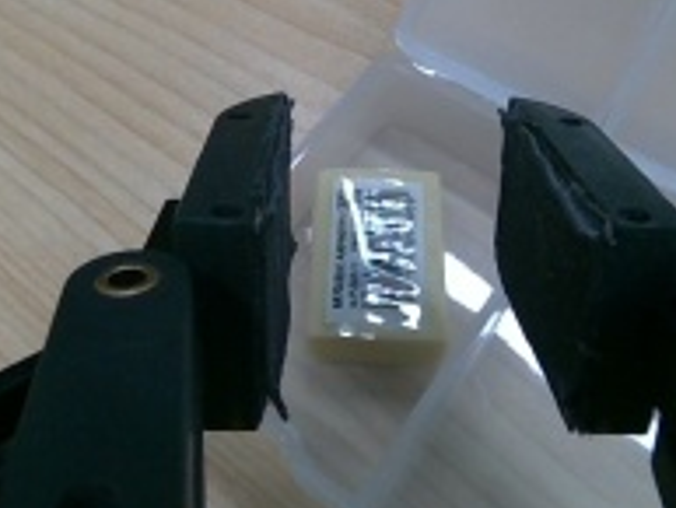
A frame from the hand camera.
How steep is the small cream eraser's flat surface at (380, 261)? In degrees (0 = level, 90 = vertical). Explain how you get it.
Normal (right, down, forward): x=-0.04, y=-0.45, z=-0.89
Up: x=-0.04, y=-0.45, z=-0.89
Result: 0 degrees
